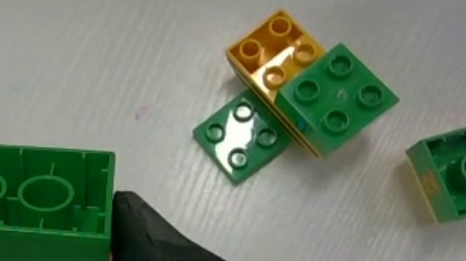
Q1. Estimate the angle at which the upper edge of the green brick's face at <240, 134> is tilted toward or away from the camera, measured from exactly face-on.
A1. away from the camera by 10°

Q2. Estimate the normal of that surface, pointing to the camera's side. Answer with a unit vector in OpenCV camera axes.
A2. x=-0.08, y=-0.18, z=-0.98

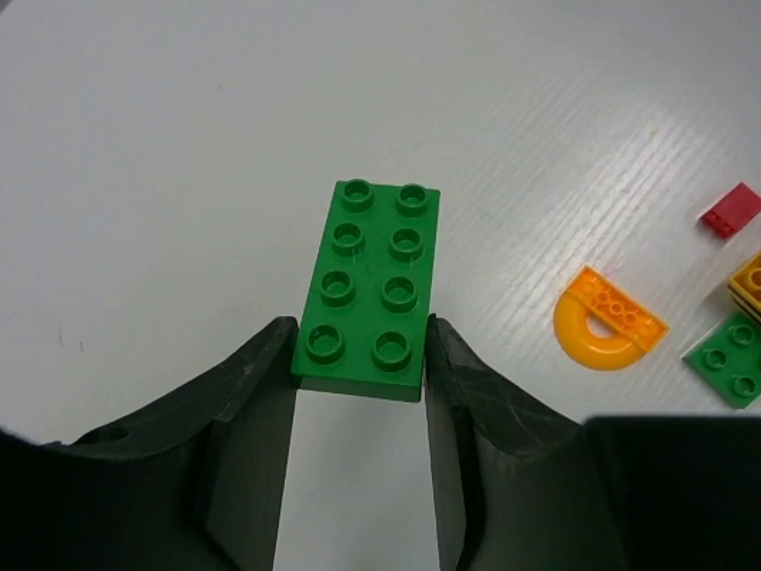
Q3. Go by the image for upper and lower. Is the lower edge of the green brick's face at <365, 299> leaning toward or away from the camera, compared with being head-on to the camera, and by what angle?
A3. toward the camera by 32°

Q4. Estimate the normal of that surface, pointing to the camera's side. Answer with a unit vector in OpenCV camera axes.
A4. x=0.00, y=-0.55, z=-0.84

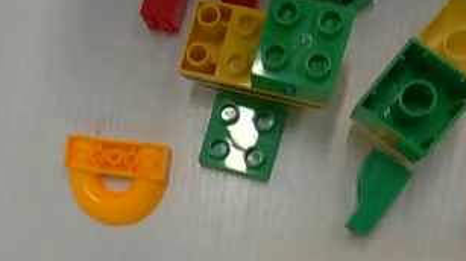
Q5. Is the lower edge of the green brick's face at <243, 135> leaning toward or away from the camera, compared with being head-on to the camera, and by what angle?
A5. toward the camera by 8°

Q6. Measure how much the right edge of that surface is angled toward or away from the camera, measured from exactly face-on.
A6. toward the camera by 2°

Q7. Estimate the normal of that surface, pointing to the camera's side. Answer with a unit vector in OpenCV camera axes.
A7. x=-0.05, y=-0.14, z=-0.99

